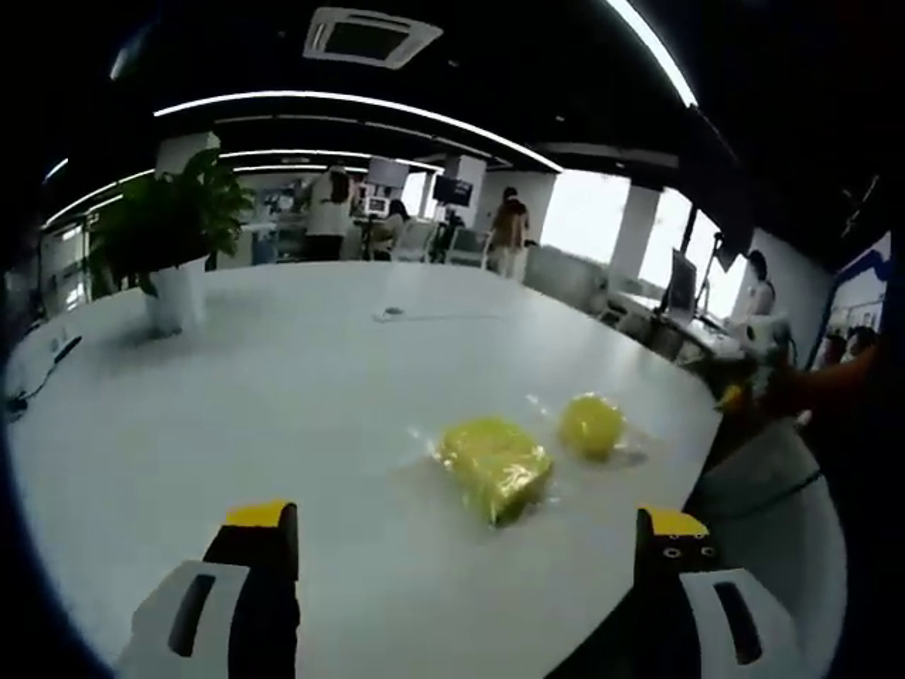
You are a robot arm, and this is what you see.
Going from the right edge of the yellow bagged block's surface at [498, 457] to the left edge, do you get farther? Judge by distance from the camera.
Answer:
No.
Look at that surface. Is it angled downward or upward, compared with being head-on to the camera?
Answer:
Upward.
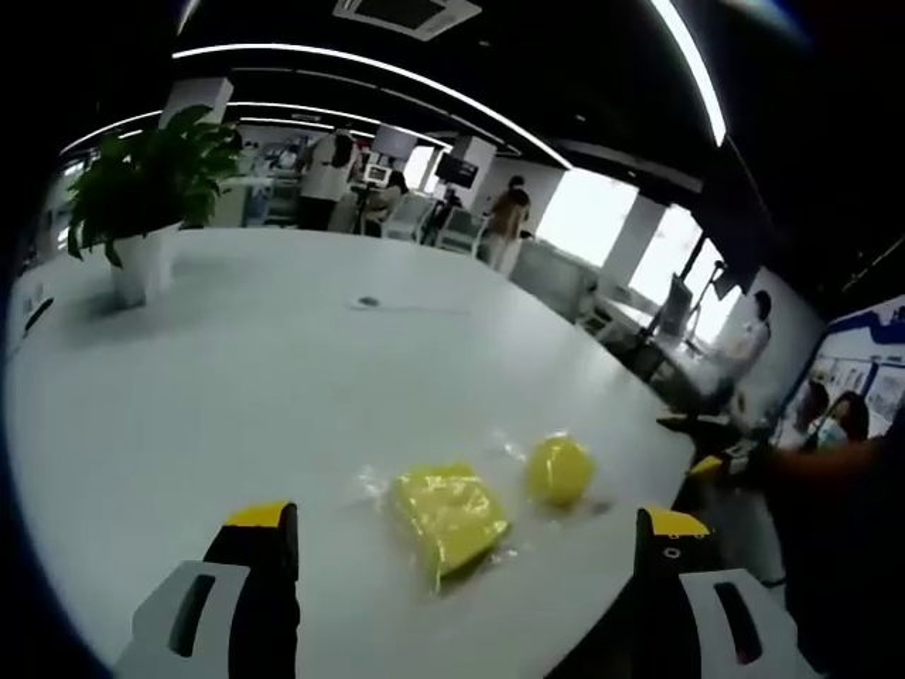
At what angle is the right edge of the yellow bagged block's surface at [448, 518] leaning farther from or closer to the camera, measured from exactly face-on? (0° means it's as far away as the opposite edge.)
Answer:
23° farther from the camera.
